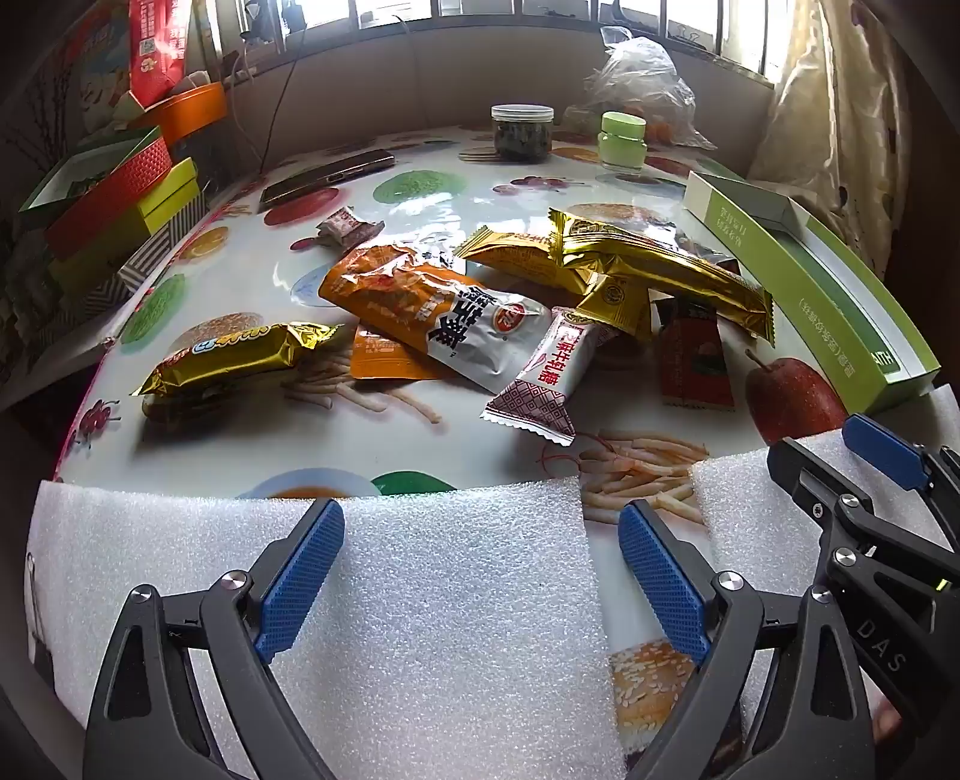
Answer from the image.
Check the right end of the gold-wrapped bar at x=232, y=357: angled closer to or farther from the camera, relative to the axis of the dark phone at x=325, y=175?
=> closer
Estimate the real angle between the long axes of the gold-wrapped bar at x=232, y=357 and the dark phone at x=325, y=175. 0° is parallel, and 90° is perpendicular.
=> 14°
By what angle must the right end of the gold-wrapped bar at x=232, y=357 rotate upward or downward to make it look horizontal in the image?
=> turn it down by 16°
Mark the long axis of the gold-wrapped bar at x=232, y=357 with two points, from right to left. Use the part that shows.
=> x=339, y=329 and x=130, y=390
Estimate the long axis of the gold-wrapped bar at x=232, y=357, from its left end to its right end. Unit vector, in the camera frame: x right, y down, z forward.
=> (0.98, -0.17, 0.05)
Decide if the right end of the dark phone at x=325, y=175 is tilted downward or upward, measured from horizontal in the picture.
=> up
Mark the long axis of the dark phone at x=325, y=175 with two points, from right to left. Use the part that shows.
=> x=394, y=155 and x=258, y=201
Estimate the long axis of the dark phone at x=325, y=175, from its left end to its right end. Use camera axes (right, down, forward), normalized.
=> (0.91, -0.34, 0.21)
